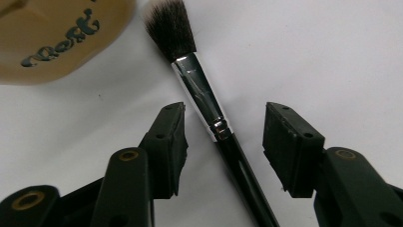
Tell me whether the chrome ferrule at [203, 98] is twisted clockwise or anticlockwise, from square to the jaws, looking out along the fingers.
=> Anticlockwise
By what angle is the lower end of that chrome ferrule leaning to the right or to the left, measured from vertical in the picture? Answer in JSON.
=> {"direction": "right", "degrees": 26}
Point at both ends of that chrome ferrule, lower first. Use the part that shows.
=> [223, 139] and [182, 56]
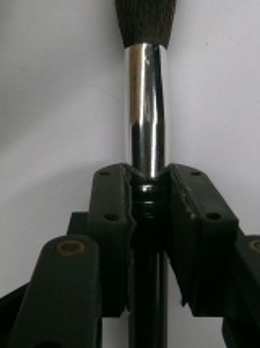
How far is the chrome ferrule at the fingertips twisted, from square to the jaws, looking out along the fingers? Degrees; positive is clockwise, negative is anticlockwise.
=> -2
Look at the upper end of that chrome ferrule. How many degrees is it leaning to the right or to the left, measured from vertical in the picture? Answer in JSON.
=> {"direction": "left", "degrees": 2}
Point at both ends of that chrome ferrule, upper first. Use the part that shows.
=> [144, 44] and [147, 178]
